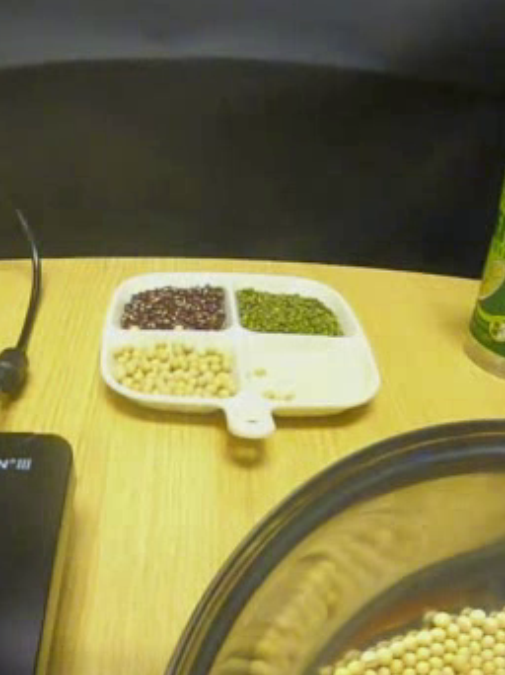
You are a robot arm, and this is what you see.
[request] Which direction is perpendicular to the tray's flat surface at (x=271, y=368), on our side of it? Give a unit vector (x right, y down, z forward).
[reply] (0.08, -0.84, -0.53)
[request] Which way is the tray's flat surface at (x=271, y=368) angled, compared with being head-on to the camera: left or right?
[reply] right
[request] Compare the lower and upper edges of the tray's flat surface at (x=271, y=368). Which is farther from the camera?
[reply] upper
